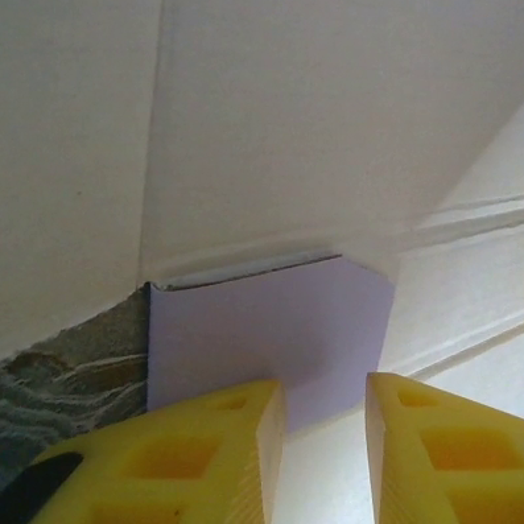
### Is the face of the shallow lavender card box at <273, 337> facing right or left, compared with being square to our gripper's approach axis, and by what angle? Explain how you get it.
Normal (right, down, forward): (0.52, 0.44, -0.73)
Fingers: (0.09, -0.52, 0.85)
Result: 37° right

